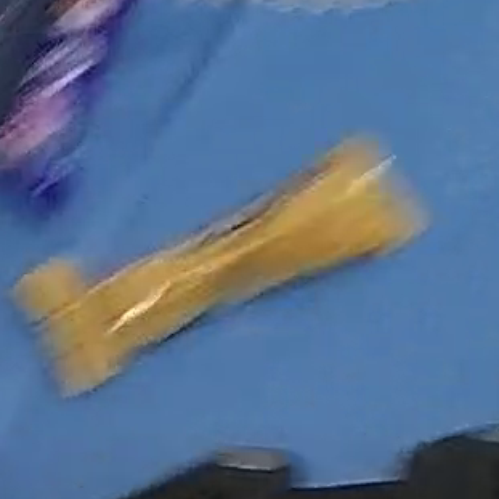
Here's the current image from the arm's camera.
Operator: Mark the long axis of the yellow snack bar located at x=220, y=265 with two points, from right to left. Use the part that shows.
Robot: x=406, y=180 and x=37, y=351
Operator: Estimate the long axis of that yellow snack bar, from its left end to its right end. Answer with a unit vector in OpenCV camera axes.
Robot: [0.86, -0.39, 0.34]
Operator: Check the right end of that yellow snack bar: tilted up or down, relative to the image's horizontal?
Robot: Up.
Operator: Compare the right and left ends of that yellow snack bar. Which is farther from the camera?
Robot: The right end.
